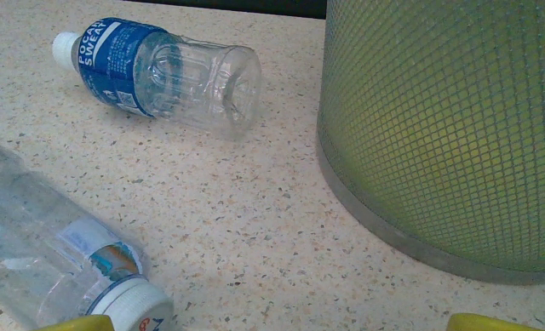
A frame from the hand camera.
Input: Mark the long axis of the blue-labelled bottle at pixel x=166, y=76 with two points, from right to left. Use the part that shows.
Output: x=258, y=102 and x=53, y=44
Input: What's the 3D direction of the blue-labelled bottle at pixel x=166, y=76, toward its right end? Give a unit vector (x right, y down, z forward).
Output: (0.96, 0.27, 0.03)
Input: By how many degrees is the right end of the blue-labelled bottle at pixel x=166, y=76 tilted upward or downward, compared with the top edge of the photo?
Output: 16° down.
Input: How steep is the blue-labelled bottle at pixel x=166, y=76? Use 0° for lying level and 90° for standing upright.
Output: 11°.
